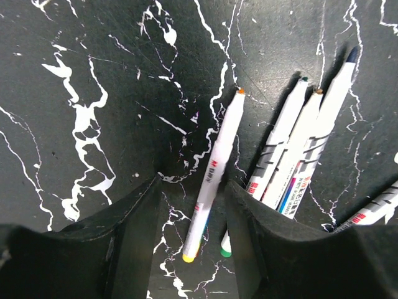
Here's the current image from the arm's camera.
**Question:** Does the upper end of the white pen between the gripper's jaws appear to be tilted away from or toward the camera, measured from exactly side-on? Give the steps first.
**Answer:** Ends: upper (x=241, y=89); lower (x=185, y=261)
Axis, lower to upper (right, down, forward): [0.23, -0.86, -0.46]
Result: toward

